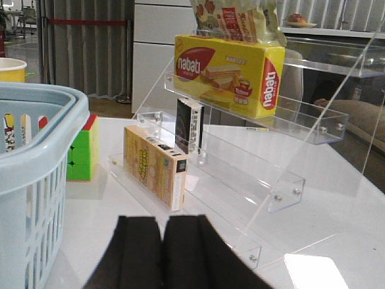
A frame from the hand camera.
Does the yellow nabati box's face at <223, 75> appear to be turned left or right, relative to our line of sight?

Left.

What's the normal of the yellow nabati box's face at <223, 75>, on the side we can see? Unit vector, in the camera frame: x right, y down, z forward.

[-0.79, 0.17, -0.59]

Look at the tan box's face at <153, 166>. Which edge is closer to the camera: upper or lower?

The upper edge.

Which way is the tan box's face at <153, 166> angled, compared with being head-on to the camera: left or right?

Left.

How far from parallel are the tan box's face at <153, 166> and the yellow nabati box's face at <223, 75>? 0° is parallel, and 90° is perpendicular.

3°.

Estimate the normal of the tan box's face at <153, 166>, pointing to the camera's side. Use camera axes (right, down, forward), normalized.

[-0.80, 0.12, -0.59]

